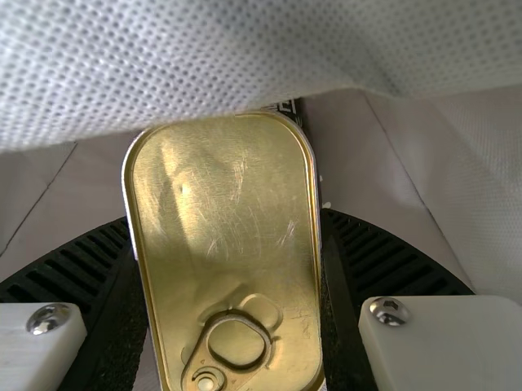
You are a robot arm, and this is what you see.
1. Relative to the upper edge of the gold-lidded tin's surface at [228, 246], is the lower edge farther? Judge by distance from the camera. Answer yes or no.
Yes.
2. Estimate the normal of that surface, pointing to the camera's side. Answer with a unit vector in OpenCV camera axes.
x=0.11, y=0.07, z=-0.99
